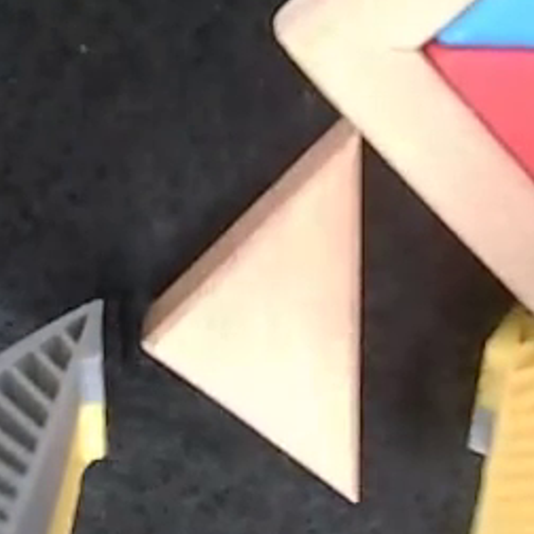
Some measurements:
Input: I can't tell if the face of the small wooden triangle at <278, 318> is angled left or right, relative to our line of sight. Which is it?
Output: Right
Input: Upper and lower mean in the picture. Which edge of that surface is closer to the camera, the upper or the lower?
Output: Upper
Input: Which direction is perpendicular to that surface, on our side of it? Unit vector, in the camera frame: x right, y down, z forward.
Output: x=0.15, y=0.51, z=-0.85
